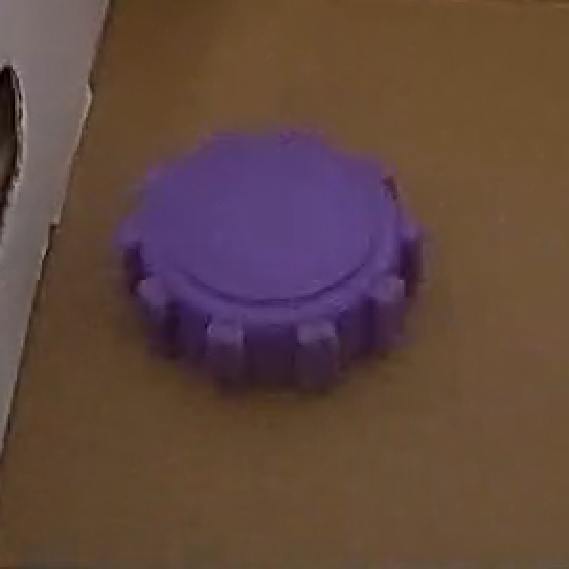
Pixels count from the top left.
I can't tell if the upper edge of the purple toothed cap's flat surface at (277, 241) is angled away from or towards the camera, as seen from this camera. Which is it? away
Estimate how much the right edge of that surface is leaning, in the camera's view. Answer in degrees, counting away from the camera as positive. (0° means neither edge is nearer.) 1
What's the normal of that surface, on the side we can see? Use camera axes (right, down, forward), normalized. [0.01, -0.60, -0.80]
